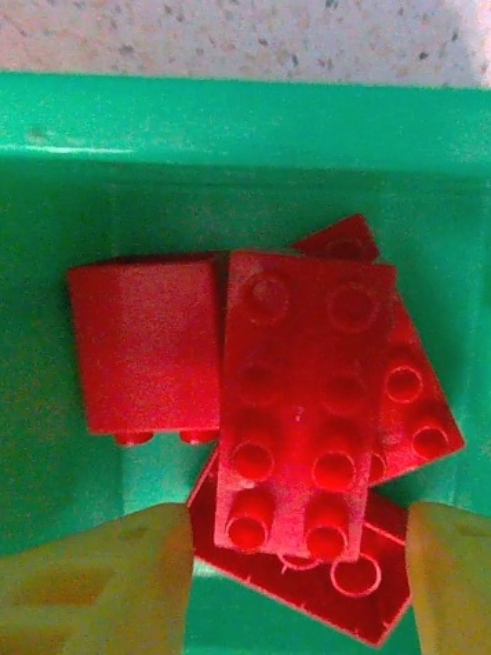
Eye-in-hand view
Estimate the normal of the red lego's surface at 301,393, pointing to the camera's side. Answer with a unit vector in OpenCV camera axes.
[-0.14, 0.20, -0.97]

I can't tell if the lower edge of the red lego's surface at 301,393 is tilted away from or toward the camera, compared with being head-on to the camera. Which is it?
away

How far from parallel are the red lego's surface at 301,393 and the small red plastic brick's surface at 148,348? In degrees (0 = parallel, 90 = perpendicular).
1°

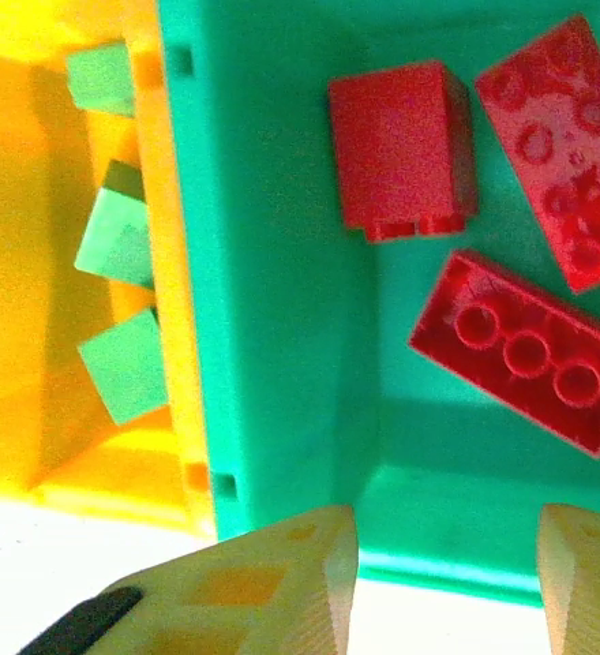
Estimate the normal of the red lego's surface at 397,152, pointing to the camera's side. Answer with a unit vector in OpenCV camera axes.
[-0.50, 0.18, -0.85]

